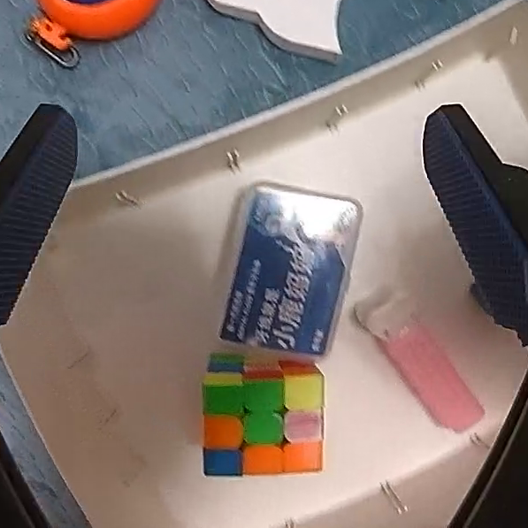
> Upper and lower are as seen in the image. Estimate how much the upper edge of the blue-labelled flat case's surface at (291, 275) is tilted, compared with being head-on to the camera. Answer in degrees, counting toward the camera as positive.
7
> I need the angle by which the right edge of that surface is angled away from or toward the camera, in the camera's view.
7° away.
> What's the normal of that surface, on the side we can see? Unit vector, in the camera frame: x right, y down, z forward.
(0.07, 0.10, -0.99)
